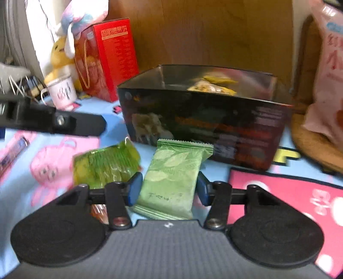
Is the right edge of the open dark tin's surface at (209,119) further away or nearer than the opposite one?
Nearer.
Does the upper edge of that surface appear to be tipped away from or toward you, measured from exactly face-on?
Toward.
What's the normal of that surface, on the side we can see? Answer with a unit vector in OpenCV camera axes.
x=-0.43, y=0.56, z=-0.71
